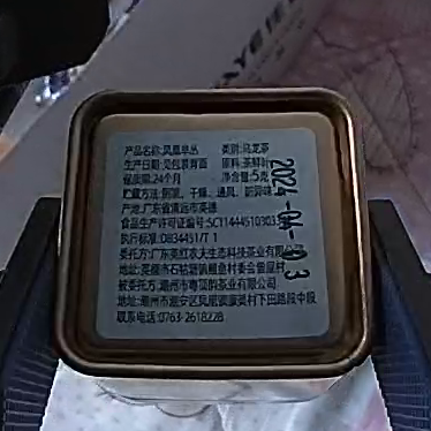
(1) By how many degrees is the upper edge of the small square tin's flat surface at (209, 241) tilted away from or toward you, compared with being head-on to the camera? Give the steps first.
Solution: Normal (right, down, forward): [-0.05, -0.31, -0.95]
Result: Away by 16 deg.
